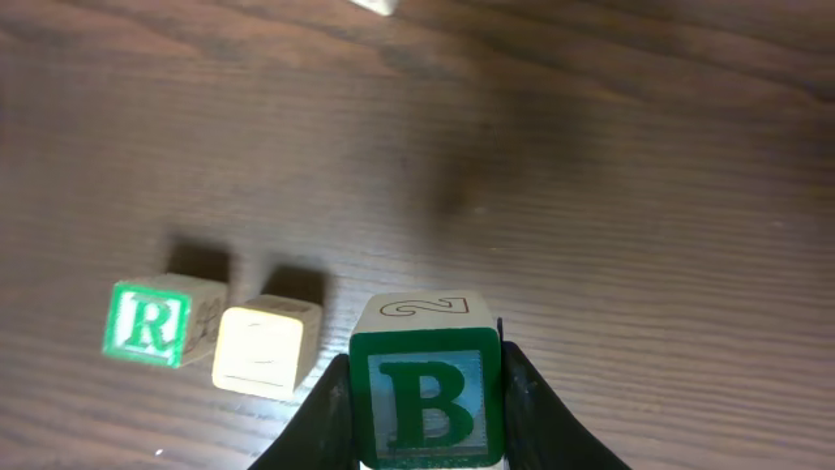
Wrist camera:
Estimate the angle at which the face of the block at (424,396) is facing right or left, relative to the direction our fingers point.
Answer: 3 deg left
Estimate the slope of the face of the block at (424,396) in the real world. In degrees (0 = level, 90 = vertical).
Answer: 5 deg
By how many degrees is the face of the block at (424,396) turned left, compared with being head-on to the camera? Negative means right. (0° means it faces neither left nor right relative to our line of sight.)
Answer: 2
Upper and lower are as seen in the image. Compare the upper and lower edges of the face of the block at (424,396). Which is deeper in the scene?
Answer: lower
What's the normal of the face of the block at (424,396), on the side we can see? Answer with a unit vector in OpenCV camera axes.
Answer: x=-0.05, y=0.09, z=-0.99
